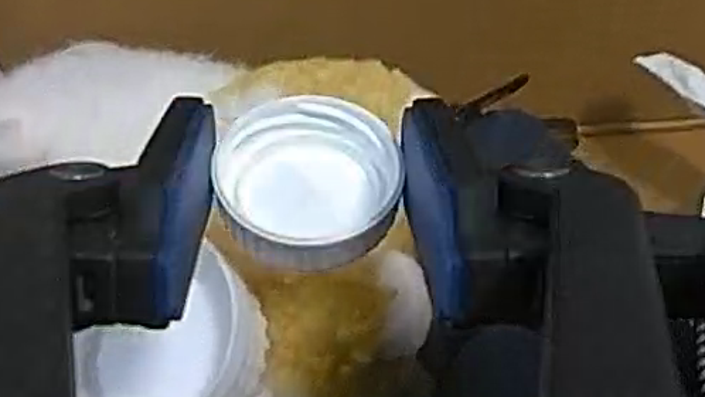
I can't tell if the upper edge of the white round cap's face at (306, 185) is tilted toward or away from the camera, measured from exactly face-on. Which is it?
Away

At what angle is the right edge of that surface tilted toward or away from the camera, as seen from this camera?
0°

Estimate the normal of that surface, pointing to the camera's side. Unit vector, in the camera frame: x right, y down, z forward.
x=0.03, y=-0.36, z=-0.93

